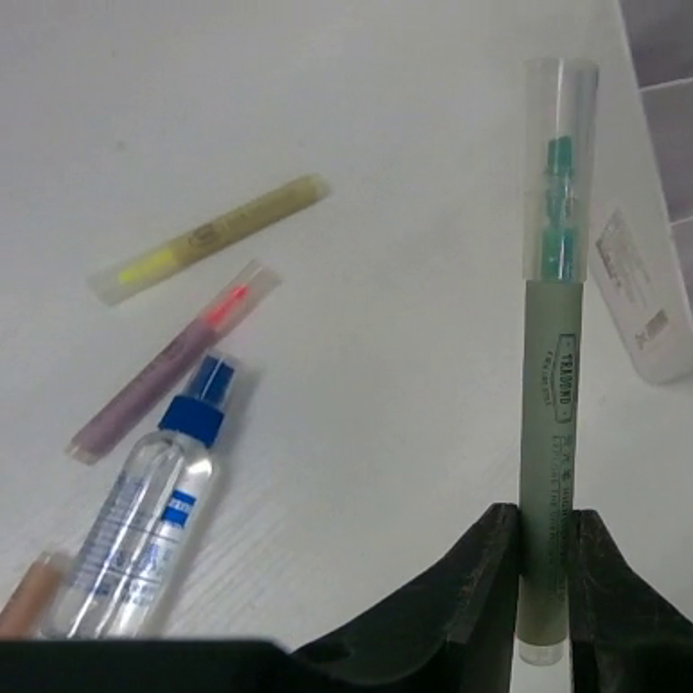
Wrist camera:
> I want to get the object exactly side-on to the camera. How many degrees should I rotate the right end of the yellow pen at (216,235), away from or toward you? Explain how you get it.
Ends: right (325,180); left (97,295)
Axis, left to right (right, down, forward): (0.84, -0.52, 0.14)
Result: turn it 4 degrees toward me
